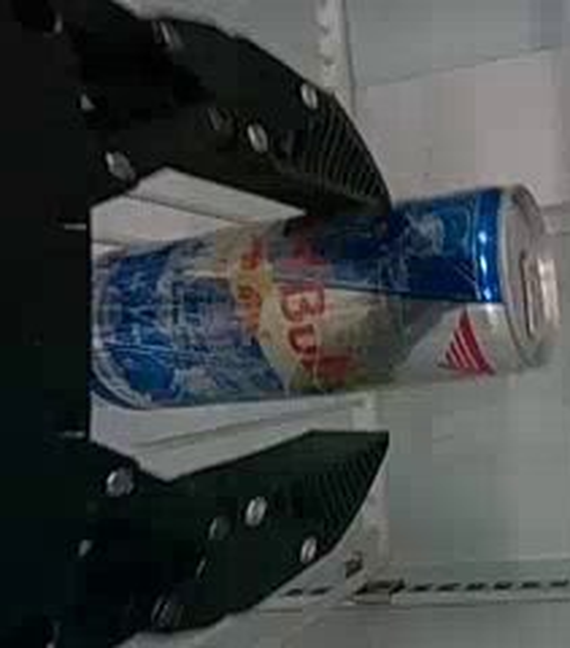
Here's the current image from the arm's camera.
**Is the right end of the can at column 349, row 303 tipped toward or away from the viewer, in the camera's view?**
toward the viewer

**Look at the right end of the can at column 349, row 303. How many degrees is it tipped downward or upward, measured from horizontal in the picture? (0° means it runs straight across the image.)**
7° upward

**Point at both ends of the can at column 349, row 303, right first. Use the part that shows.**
column 556, row 278 and column 81, row 336

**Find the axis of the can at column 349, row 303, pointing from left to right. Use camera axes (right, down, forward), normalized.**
x=0.81, y=-0.10, z=-0.58

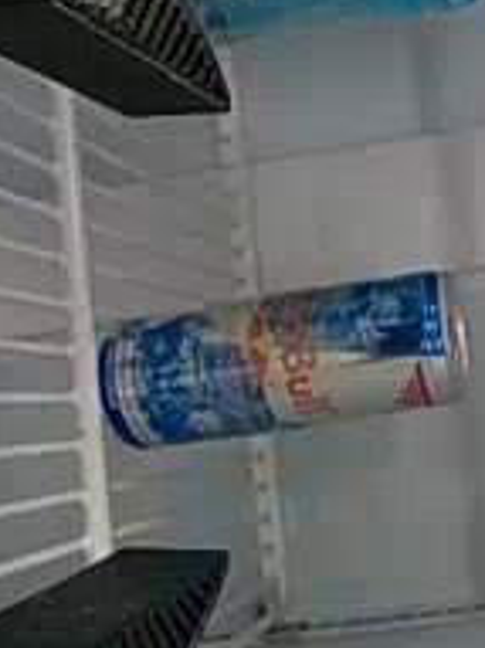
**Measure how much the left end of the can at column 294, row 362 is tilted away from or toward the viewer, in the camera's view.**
19° away from the viewer

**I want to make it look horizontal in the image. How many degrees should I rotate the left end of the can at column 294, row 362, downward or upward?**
turn it 9° upward

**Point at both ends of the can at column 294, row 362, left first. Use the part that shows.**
column 100, row 391 and column 467, row 335

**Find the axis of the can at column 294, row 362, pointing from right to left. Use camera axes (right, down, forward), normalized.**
x=-0.92, y=0.15, z=0.37

